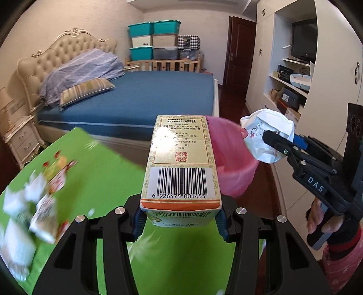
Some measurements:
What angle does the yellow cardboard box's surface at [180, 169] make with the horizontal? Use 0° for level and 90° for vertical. 8 deg.
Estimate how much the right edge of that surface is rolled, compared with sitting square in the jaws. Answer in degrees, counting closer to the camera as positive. 1
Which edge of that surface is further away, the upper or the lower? Upper.
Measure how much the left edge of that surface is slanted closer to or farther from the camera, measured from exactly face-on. Farther by 1 deg.
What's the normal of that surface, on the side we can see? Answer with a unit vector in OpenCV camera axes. x=-0.01, y=-0.69, z=-0.73
